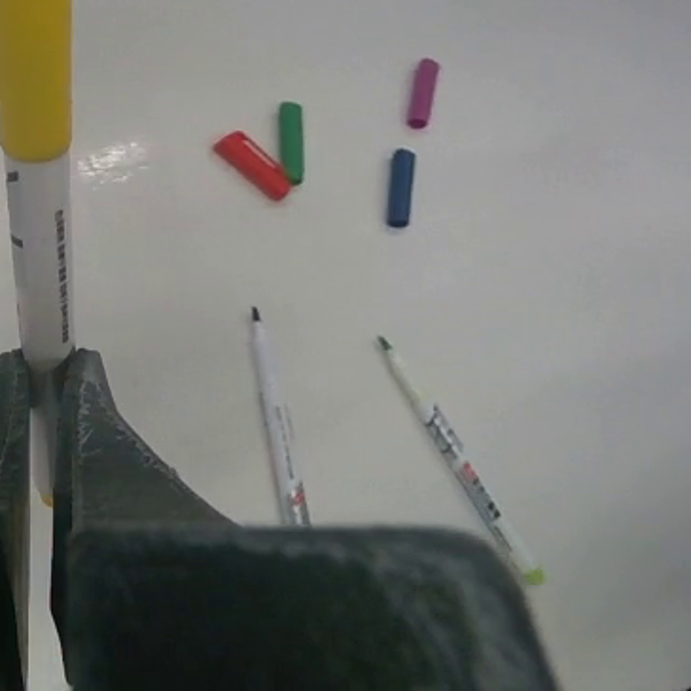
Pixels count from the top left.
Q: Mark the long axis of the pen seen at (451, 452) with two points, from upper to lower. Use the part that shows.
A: (377, 338) and (538, 584)
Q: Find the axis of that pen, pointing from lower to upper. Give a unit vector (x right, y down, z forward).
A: (-0.51, -0.84, -0.19)
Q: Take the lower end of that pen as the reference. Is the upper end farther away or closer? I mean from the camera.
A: closer
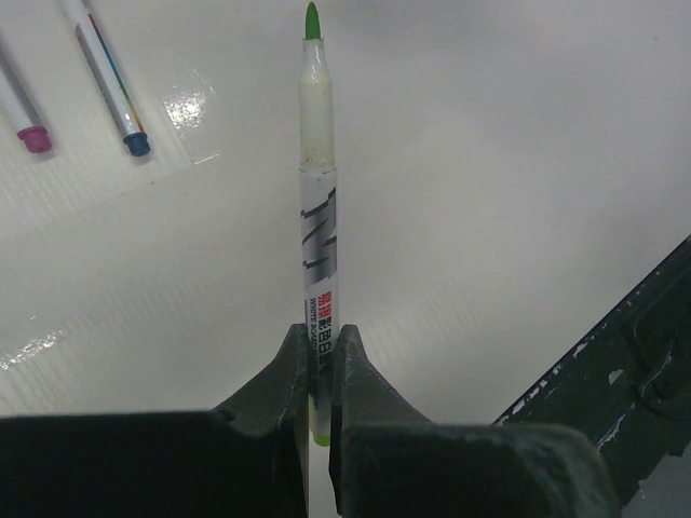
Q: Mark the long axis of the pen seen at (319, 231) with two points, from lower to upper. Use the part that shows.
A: (323, 445) and (315, 2)
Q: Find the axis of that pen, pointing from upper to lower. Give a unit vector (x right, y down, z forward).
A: (-0.01, 0.91, 0.40)
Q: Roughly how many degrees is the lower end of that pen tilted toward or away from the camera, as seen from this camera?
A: 26 degrees away from the camera
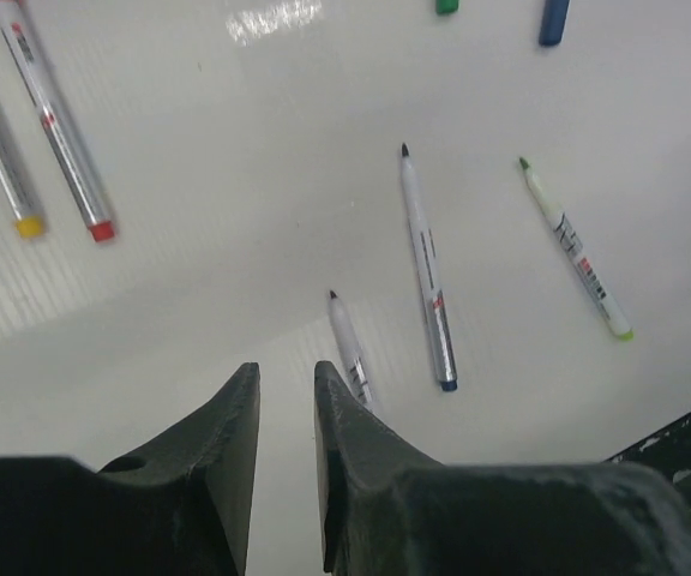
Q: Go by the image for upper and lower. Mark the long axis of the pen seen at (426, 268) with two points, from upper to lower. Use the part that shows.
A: (402, 144) and (450, 391)
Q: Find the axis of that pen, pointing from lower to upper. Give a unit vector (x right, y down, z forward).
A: (-0.21, -0.96, -0.16)
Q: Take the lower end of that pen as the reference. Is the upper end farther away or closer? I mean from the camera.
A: closer
